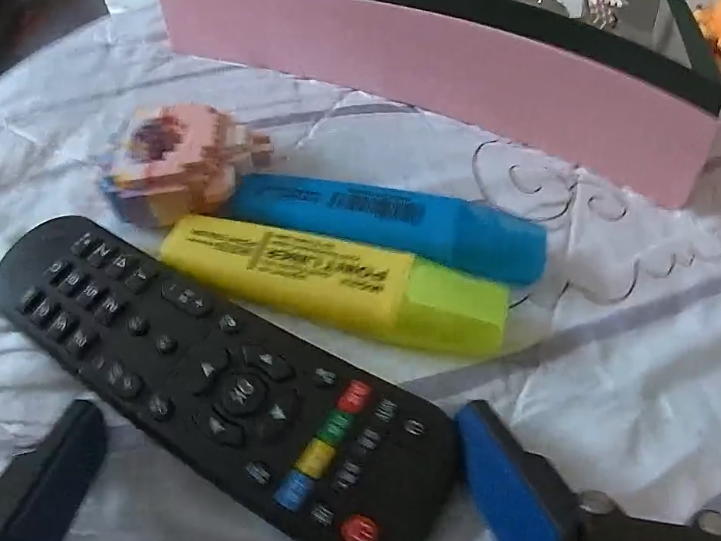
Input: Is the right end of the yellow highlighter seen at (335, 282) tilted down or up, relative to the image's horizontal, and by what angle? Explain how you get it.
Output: Ends: right (504, 328); left (164, 237)
Result: Down by 15°
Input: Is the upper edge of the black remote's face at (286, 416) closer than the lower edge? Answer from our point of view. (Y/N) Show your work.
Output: Normal (right, down, forward): (0.07, -0.58, -0.81)
Result: N
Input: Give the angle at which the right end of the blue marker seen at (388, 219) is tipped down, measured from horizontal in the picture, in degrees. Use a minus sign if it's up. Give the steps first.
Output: Ends: right (546, 256); left (227, 188)
Result: 12
